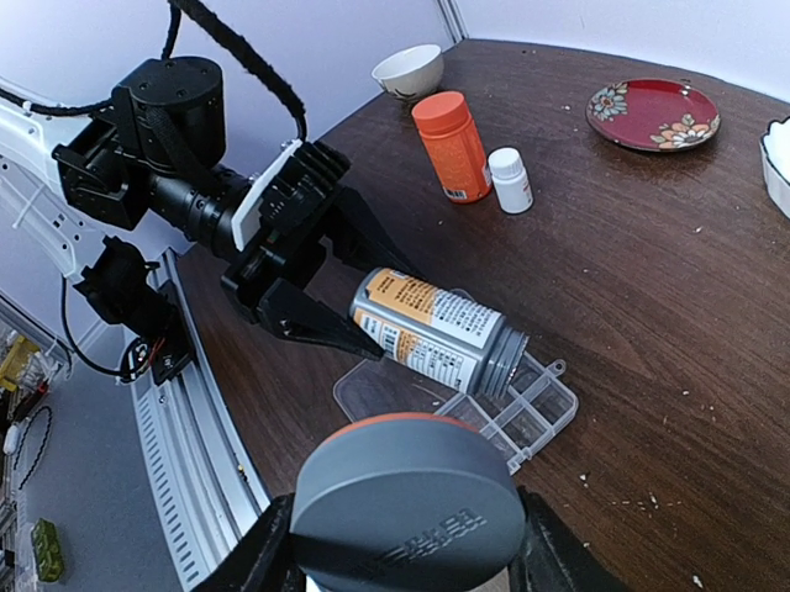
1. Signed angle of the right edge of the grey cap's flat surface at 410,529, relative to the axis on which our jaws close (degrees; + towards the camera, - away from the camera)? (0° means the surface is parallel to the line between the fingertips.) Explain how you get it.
Normal (right, down, forward): (0.06, 0.25, -0.97)
Line between the fingertips: (1.00, -0.02, -0.03)
Result: -5
